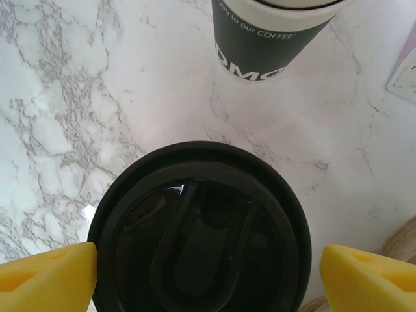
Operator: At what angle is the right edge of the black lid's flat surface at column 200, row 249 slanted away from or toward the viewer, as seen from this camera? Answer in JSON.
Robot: {"direction": "toward", "degrees": 5}
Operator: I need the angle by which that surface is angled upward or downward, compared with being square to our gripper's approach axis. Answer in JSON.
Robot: {"direction": "up", "degrees": 27}
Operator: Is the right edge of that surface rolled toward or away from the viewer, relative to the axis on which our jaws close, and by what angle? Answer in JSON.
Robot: {"direction": "toward", "degrees": 3}
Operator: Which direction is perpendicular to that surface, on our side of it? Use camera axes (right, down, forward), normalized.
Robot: x=-0.06, y=-0.06, z=-1.00
